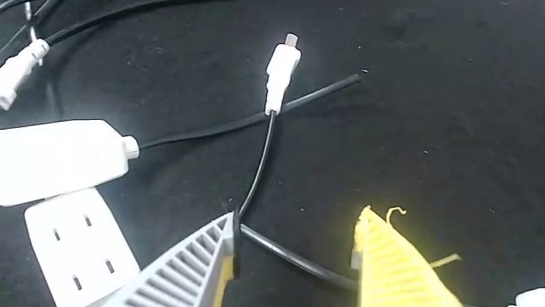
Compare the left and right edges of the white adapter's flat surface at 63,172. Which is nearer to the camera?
left
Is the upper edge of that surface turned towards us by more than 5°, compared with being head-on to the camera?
yes
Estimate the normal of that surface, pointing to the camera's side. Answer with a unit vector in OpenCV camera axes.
(0.57, 0.36, -0.74)
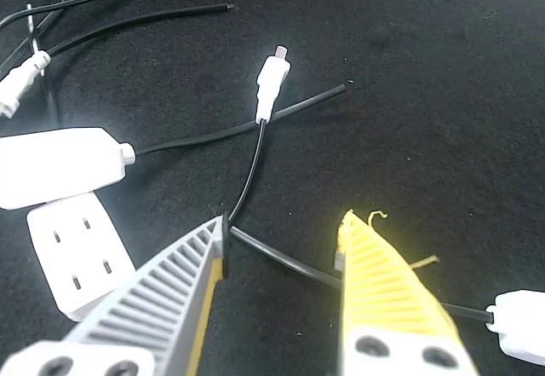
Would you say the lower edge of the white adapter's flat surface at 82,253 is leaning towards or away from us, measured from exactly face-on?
towards
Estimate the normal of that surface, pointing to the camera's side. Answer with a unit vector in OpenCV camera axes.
(0.16, -0.46, -0.87)
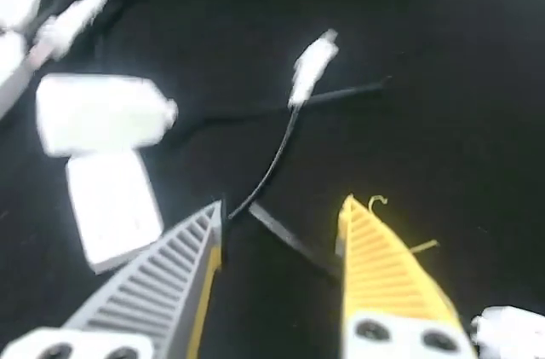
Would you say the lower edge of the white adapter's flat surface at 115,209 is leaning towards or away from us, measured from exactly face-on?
towards
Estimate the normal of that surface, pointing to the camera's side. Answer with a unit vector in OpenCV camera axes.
(0.24, -0.37, -0.90)
